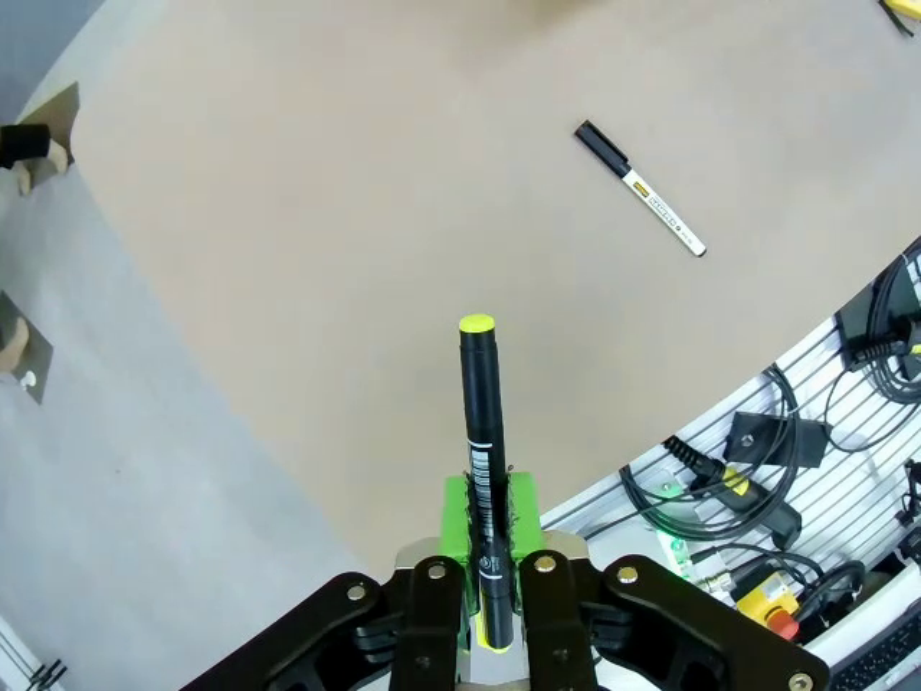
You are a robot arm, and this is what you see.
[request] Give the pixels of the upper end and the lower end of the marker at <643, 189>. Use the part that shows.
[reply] <579, 126> and <702, 255>
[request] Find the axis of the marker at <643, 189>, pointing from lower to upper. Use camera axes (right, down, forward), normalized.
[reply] [-0.74, -0.66, -0.14]
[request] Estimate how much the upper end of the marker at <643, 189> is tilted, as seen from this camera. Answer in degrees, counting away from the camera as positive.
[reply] -11
